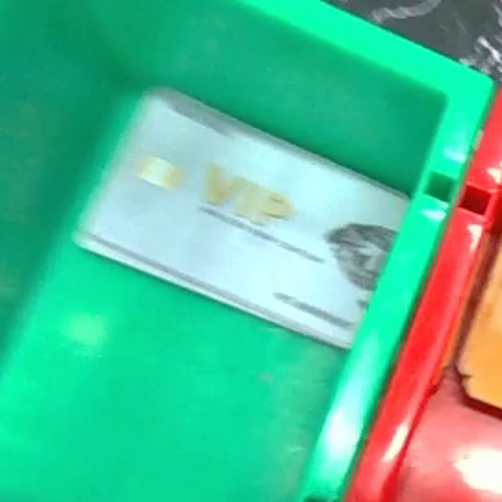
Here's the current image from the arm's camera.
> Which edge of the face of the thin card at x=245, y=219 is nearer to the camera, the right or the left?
Right
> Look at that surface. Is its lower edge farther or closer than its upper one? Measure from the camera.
Closer
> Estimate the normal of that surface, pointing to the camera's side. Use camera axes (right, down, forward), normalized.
[-0.13, -0.28, -0.95]
